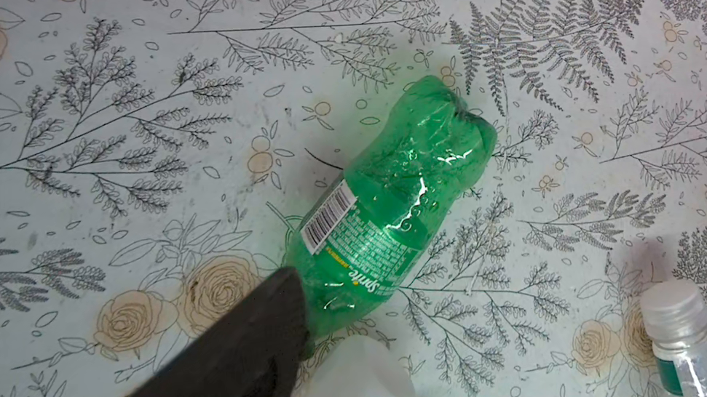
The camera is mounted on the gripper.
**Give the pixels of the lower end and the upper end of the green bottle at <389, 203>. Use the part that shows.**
<297, 329> and <464, 100>

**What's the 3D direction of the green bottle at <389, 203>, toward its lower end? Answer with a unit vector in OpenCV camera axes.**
(-0.59, 0.77, 0.23)

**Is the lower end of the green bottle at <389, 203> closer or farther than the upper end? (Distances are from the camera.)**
farther

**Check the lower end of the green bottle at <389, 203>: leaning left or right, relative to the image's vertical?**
left

